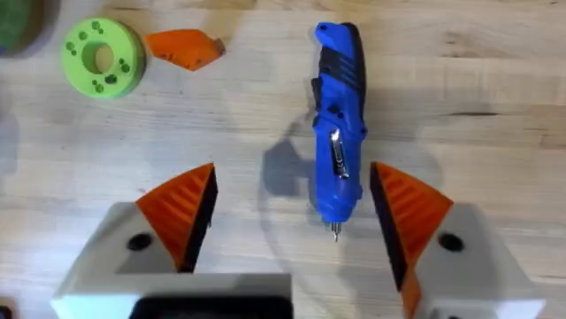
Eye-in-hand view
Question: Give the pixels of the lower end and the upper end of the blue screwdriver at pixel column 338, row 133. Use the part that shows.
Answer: column 335, row 240 and column 342, row 21

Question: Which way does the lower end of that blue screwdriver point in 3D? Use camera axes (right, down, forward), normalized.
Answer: (-0.03, 1.00, 0.06)

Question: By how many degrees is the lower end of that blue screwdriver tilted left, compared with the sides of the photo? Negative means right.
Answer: 2

